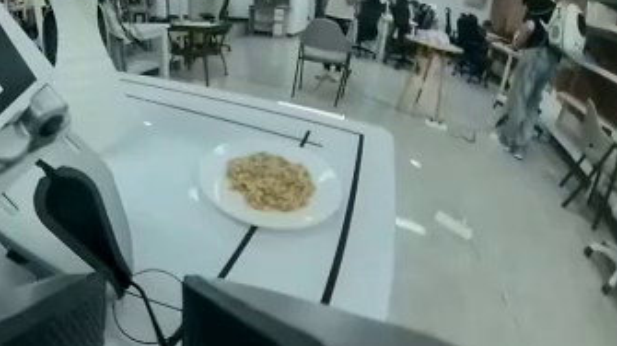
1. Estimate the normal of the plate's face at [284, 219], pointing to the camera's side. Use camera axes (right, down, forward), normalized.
x=0.21, y=-0.80, z=-0.56
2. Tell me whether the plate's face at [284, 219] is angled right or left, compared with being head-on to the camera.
Right
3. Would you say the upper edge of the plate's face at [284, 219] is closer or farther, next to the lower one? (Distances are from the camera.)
Farther
